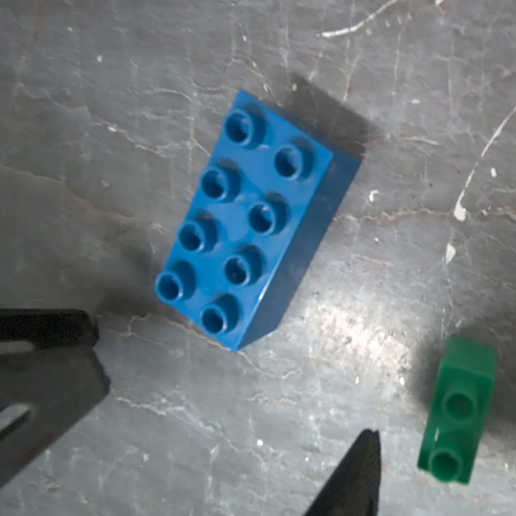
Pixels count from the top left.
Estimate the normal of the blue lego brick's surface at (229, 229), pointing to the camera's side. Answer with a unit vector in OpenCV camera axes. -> x=-0.60, y=0.10, z=-0.79
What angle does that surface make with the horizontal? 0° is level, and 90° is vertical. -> 2°
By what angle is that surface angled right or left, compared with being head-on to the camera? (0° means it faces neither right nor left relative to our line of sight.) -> left by 41°
